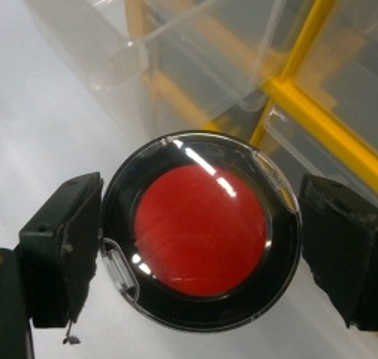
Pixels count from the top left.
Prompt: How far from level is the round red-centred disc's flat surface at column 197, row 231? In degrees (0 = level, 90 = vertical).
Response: 5°

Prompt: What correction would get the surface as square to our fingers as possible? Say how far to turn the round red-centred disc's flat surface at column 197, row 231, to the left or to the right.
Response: Turn it 3° right

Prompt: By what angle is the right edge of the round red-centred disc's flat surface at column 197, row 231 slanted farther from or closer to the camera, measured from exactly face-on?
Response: 3° farther

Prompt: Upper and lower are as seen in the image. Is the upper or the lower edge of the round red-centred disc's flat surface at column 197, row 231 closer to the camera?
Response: Lower

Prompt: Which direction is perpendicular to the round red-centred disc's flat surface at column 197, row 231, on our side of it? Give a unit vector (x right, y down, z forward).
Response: (0.03, -0.32, -0.95)

